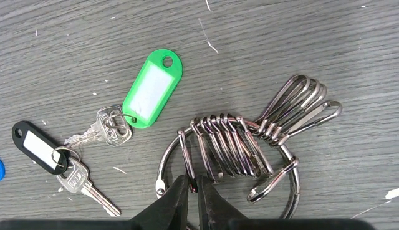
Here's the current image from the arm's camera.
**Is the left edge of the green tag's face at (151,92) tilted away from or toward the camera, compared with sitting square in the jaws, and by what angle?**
Away by 11°

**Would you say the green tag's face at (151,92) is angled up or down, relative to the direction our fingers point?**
Up

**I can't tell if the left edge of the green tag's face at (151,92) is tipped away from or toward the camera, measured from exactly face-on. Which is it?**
Away

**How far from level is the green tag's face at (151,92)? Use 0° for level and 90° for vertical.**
1°

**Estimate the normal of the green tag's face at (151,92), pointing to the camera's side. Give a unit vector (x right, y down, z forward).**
(-0.18, 0.08, -0.98)

